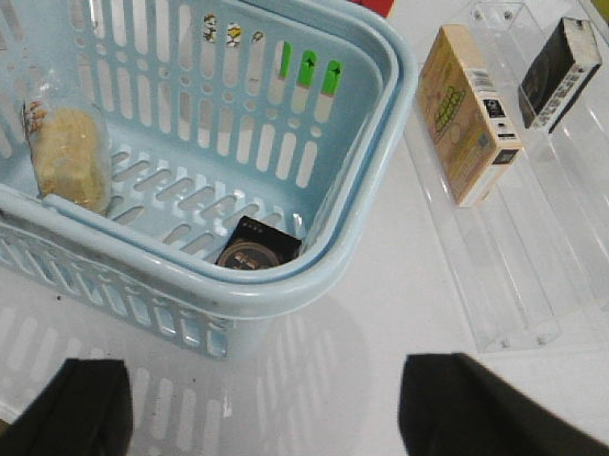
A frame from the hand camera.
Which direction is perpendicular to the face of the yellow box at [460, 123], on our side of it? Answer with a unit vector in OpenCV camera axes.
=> x=-0.97, y=0.05, z=-0.26
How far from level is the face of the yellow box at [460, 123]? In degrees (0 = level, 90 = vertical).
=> 89 deg
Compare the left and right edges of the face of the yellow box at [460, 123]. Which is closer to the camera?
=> Right
